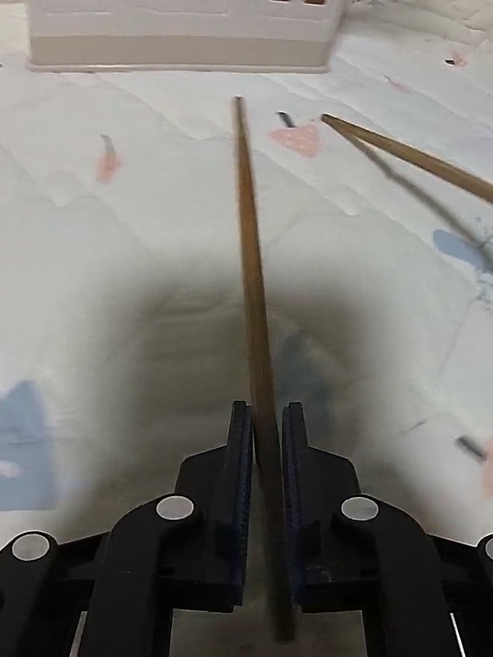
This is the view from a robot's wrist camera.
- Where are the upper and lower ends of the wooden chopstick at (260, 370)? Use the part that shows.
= (238, 96) and (285, 641)
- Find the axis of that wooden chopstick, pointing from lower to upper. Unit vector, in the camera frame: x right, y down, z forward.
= [-0.06, -0.86, 0.51]
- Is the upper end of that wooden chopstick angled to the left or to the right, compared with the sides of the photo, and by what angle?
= to the left by 5 degrees
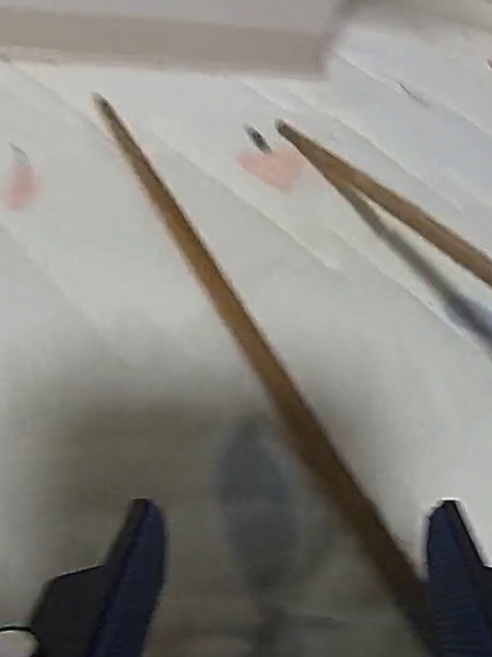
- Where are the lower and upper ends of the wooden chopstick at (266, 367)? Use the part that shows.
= (439, 636) and (99, 95)
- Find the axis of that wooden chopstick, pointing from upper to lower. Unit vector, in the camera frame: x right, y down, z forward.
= [0.47, 0.75, -0.47]
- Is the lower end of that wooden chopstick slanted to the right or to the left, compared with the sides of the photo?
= to the right
